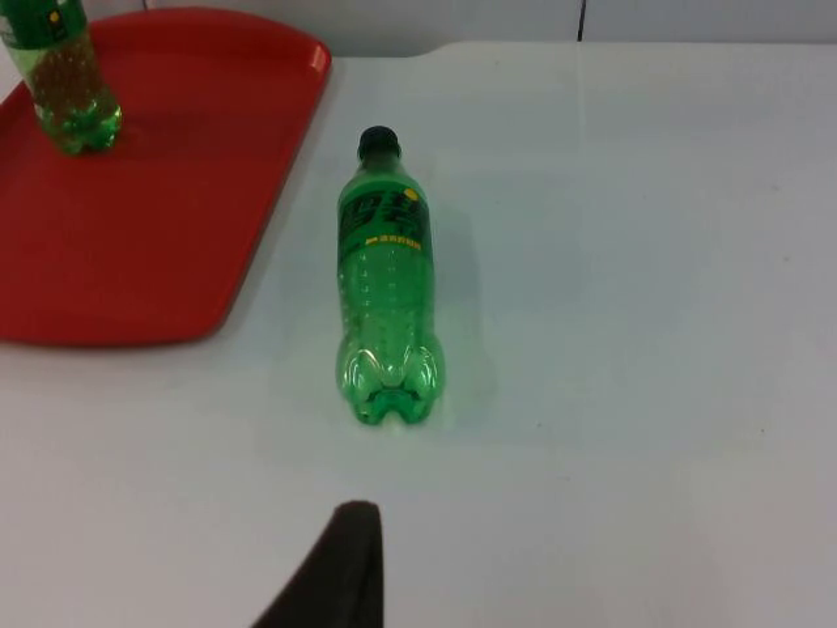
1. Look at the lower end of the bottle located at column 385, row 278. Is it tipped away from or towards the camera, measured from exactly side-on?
towards
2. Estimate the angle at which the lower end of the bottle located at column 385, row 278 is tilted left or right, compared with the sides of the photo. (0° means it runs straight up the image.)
right by 2 deg
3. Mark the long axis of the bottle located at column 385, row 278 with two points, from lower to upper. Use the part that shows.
column 389, row 424 and column 381, row 127
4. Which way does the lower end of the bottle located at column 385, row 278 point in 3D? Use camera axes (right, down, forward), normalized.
x=0.04, y=0.82, z=-0.57
